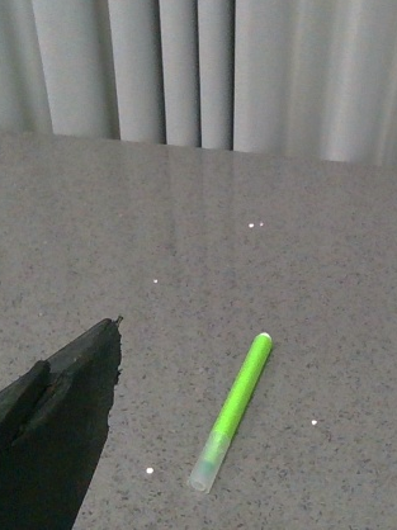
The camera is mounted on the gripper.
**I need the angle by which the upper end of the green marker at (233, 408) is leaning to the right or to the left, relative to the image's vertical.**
to the right by 25 degrees

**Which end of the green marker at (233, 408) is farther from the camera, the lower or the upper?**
the upper end

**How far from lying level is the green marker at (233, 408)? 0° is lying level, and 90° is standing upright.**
7 degrees

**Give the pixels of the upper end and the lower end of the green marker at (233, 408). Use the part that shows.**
(267, 334) and (196, 489)

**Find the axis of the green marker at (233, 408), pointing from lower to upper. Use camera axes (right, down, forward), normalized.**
(0.43, -0.63, 0.65)

